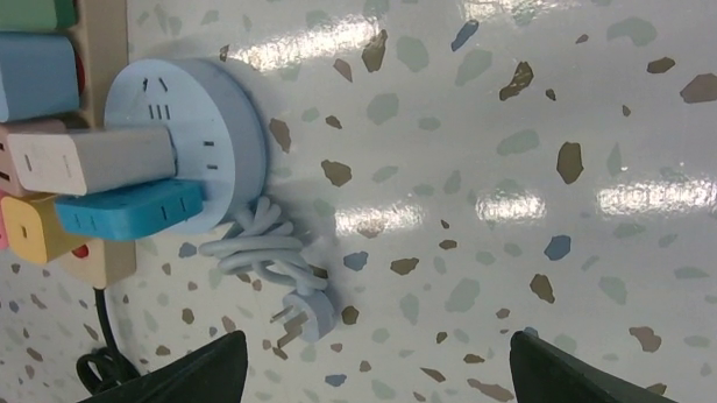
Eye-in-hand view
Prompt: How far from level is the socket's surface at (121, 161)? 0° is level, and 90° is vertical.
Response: 85 degrees.

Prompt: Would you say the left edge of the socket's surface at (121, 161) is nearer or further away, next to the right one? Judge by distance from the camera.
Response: Nearer.

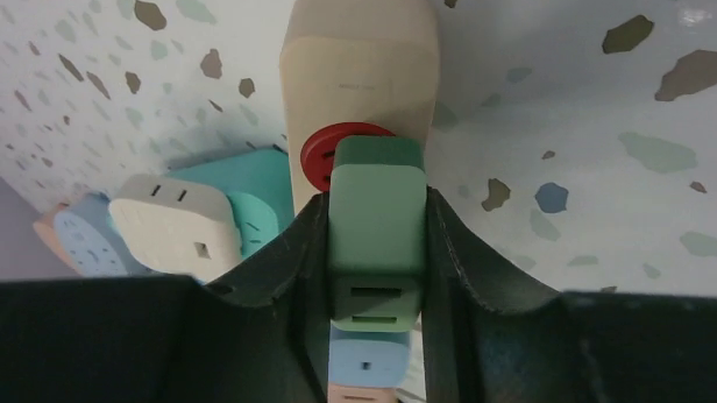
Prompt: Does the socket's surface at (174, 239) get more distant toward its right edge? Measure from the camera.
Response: No.

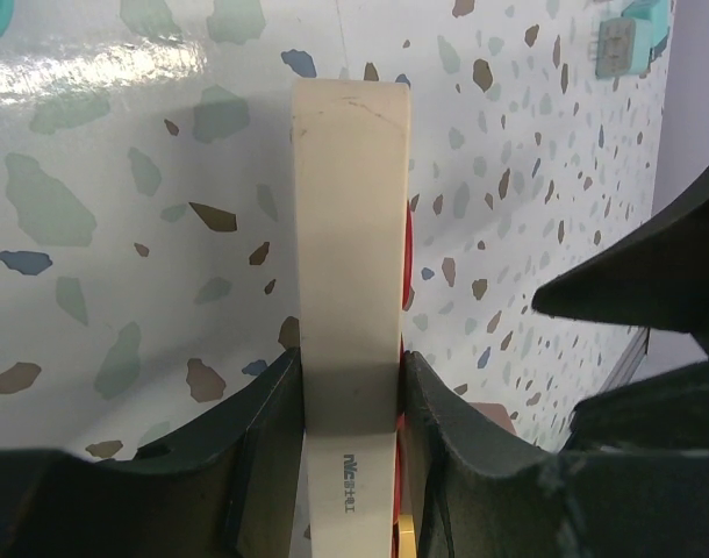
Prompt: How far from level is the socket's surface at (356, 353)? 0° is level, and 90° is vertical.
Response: 42 degrees.

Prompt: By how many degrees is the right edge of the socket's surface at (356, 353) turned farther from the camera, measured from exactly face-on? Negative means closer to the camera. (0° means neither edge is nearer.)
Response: 3

